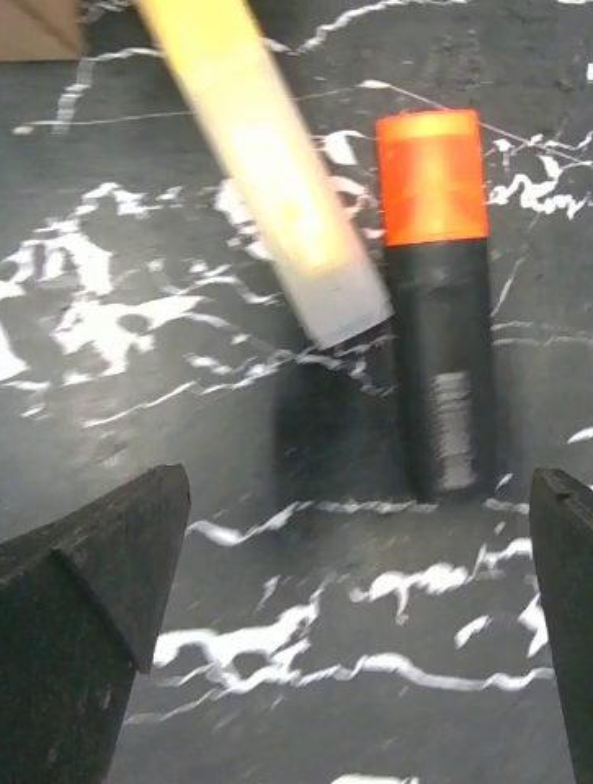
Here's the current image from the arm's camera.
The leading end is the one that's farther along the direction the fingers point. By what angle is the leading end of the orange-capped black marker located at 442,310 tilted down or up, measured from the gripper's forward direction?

Up by 52°

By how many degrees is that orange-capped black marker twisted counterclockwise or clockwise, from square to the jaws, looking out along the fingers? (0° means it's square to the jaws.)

Counterclockwise by 7°

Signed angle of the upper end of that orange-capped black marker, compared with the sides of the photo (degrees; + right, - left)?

-5

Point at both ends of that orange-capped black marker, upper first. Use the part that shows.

425,111 and 457,498

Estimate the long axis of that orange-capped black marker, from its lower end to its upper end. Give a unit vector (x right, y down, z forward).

x=-0.12, y=-0.97, z=-0.19

